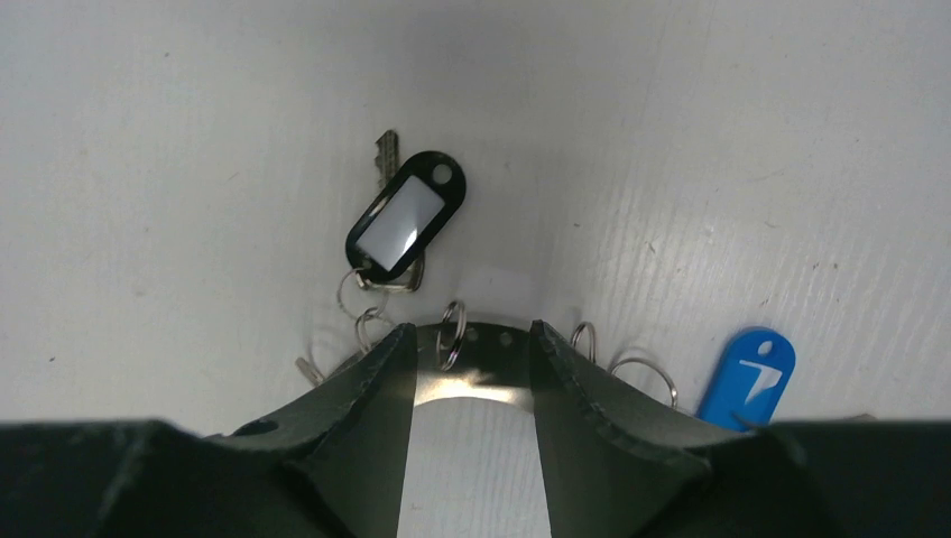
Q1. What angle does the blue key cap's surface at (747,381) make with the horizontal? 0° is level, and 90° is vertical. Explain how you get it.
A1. Normal (right, down, forward): [-0.11, 0.21, -0.97]
Up: [-0.11, 0.20, -0.97]
Result: 0°

